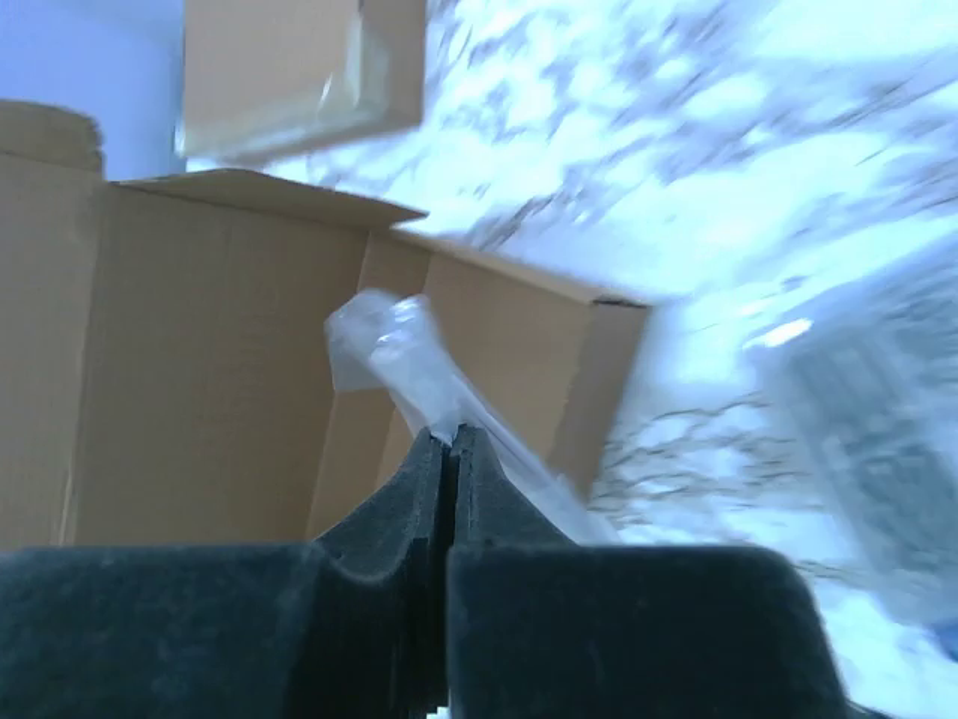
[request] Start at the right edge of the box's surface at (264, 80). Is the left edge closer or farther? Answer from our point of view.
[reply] Farther
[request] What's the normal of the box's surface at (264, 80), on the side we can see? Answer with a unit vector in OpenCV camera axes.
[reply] [-0.62, 0.02, -0.78]
